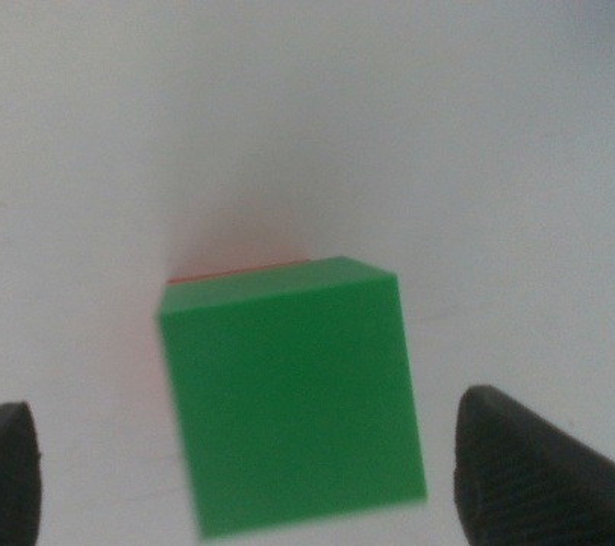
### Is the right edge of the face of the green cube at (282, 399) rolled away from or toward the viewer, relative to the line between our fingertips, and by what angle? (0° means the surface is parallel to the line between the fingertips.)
Away by 4 degrees

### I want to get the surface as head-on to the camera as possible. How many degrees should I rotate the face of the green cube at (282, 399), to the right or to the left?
Turn it left by 8 degrees

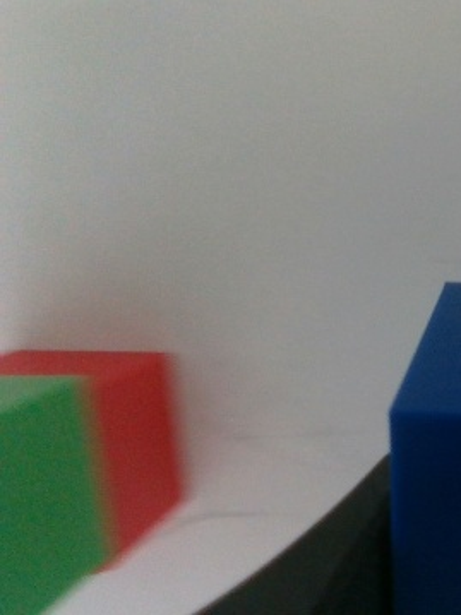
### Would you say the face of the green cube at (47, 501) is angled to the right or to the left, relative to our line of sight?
Right

